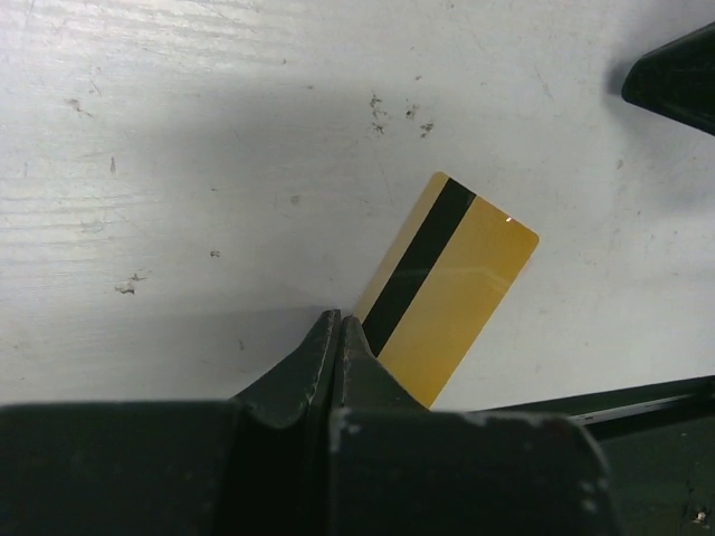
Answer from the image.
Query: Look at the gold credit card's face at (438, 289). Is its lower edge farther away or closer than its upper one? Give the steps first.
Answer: Normal (right, down, forward): [0.30, 0.34, -0.89]
Result: farther away
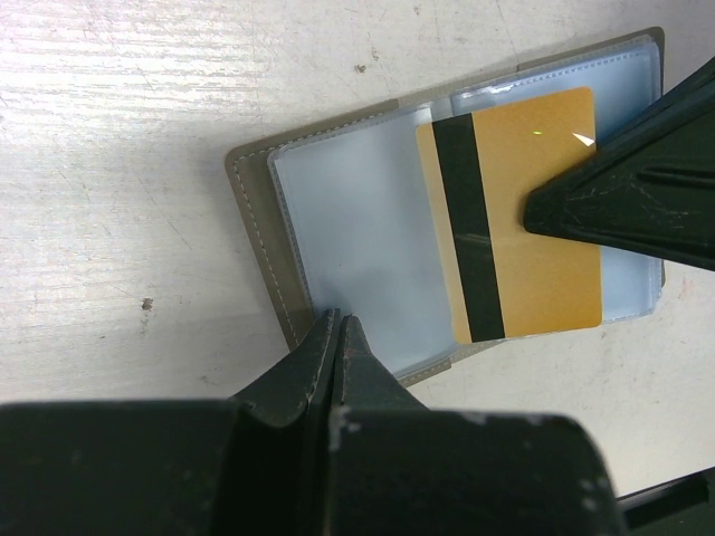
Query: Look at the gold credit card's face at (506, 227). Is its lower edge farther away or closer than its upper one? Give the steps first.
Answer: Normal (right, down, forward): [-0.17, 0.32, -0.93]
Result: farther away
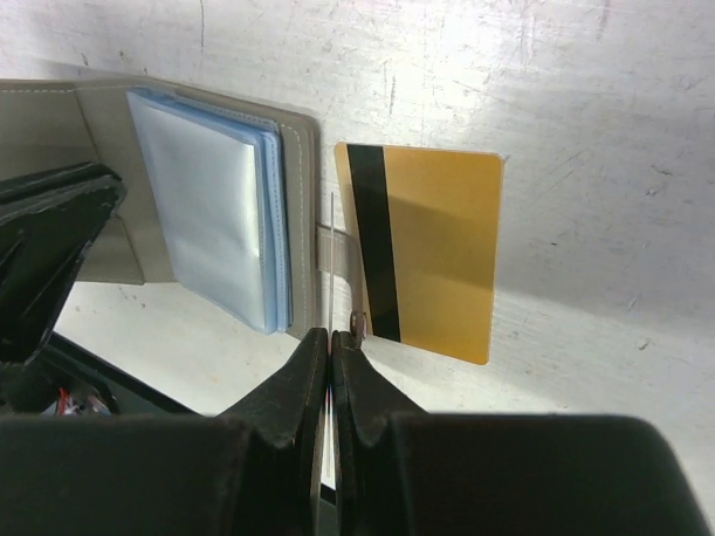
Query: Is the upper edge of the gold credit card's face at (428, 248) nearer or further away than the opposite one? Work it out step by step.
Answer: Normal (right, down, forward): [-0.45, 0.57, -0.69]
Result: nearer
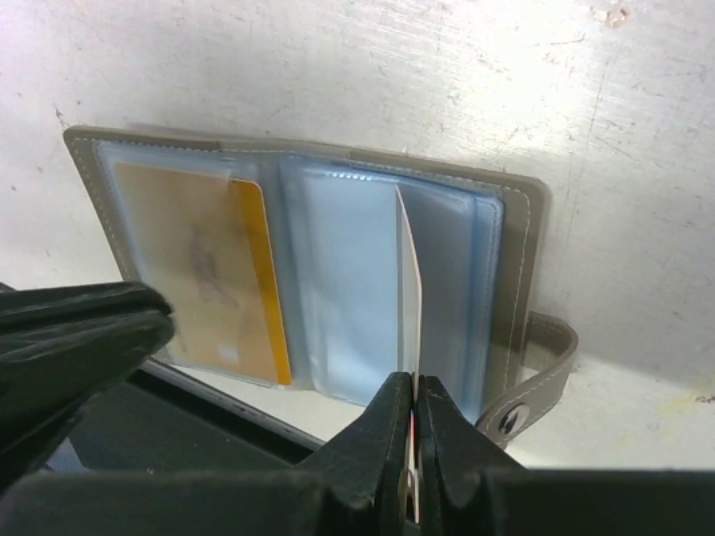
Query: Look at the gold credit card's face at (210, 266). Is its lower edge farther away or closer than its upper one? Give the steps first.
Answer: Normal (right, down, forward): [-0.44, 0.48, -0.76]
Result: farther away
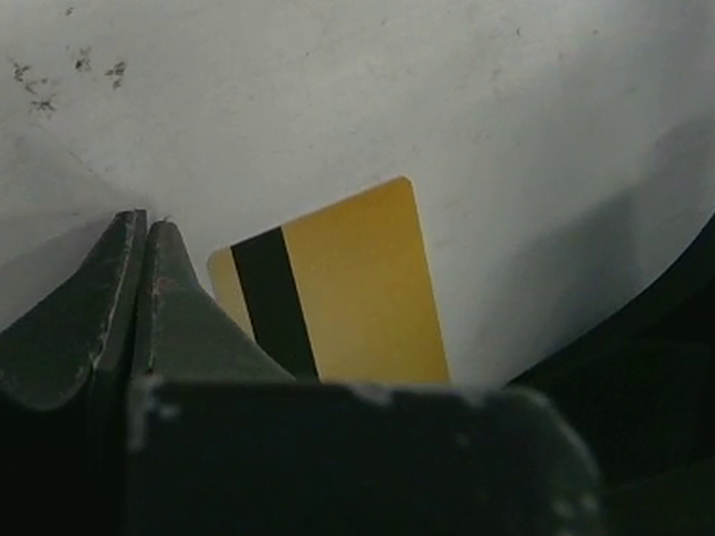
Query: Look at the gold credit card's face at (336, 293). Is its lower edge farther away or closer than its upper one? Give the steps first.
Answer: Normal (right, down, forward): [0.55, 0.27, -0.79]
Result: farther away
